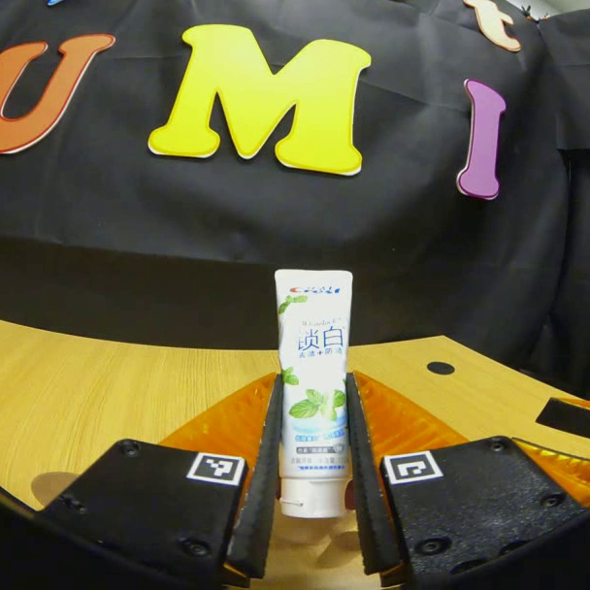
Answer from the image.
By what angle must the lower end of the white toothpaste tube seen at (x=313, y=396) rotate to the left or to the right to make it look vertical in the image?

Turn it to the right by 1 degree

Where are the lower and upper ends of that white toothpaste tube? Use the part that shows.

(x=312, y=518) and (x=315, y=269)

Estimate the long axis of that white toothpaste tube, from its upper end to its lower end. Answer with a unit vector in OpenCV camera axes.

(-0.05, 0.89, -0.46)

